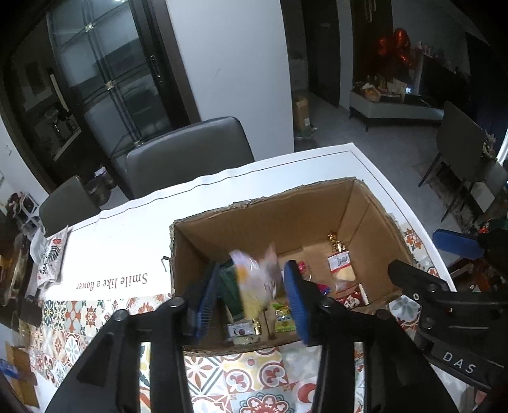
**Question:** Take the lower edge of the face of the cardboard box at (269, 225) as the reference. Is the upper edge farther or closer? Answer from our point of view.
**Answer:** closer

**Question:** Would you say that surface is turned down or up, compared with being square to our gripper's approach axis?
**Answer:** down

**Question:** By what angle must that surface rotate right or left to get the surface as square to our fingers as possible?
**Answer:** turn it 14 deg left

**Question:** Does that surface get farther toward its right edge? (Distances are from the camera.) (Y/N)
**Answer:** Y

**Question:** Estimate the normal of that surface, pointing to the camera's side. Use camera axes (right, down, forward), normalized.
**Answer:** [0.21, 0.73, -0.65]

